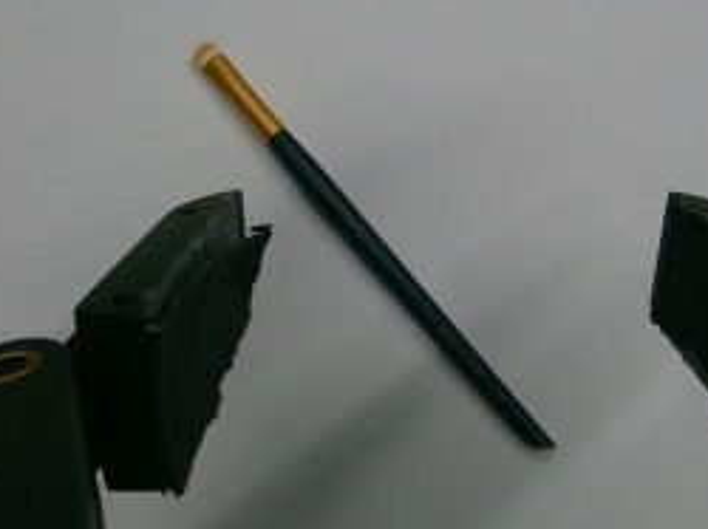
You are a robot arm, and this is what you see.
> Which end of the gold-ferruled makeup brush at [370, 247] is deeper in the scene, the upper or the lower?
upper
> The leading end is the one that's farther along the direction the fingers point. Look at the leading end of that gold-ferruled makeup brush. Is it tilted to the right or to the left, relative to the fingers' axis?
left
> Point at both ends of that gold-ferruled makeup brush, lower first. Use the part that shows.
[546, 452] and [200, 48]
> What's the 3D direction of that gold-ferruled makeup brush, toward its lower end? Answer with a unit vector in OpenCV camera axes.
[0.61, 0.73, -0.30]
